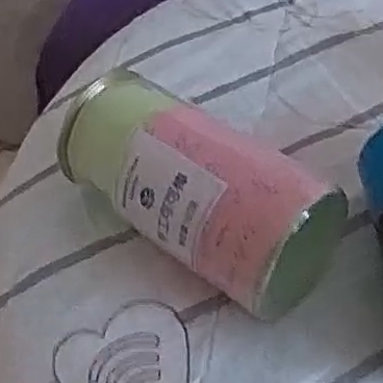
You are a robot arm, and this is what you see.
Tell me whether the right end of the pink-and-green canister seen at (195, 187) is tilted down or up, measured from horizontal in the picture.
down

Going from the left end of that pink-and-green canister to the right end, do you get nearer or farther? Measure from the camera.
nearer

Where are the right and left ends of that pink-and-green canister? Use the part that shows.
(320, 280) and (70, 94)

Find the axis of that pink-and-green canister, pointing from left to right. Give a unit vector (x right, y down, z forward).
[0.70, 0.53, -0.48]

